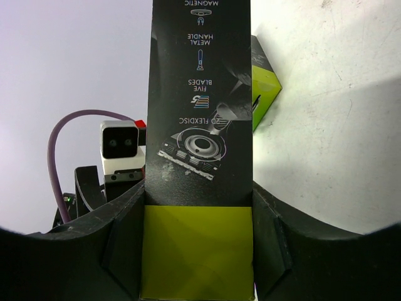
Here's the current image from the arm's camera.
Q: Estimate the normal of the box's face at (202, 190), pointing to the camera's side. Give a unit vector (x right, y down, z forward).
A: x=-0.02, y=-0.15, z=-0.99
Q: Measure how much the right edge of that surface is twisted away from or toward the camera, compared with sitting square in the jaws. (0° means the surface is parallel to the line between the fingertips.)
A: 2° toward.
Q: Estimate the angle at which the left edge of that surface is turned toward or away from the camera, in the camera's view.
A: 1° away.
